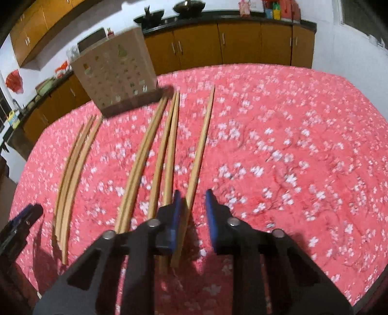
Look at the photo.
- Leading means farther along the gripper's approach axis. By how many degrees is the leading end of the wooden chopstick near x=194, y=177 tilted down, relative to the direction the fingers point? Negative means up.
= -40
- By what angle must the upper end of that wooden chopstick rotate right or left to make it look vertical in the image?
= turn it 12° left
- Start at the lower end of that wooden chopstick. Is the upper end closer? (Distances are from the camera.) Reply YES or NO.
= NO
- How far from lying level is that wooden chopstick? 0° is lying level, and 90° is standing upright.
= 0°
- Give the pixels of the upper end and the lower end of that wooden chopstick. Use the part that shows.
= x=214, y=86 and x=174, y=267
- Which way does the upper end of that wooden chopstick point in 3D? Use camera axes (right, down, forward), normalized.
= x=0.19, y=-0.80, z=0.57
